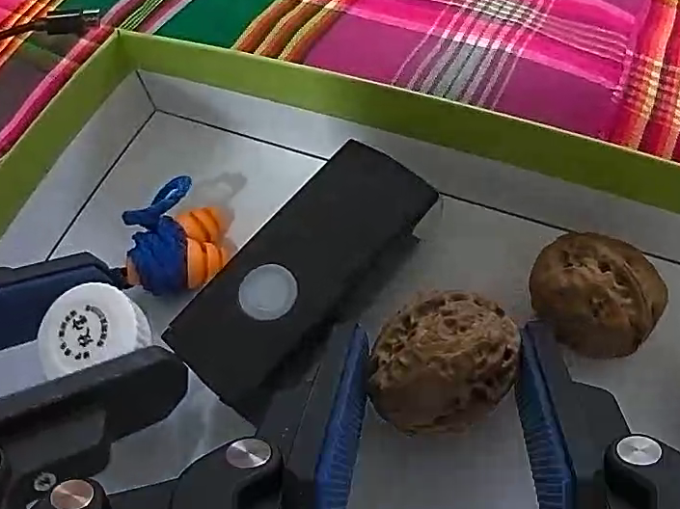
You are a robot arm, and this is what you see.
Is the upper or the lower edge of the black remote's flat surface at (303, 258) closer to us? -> lower
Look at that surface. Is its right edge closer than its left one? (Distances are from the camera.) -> yes
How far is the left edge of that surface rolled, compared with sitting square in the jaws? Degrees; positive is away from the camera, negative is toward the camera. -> 2
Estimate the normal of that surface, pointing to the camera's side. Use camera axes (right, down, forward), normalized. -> (-0.16, -0.44, -0.88)
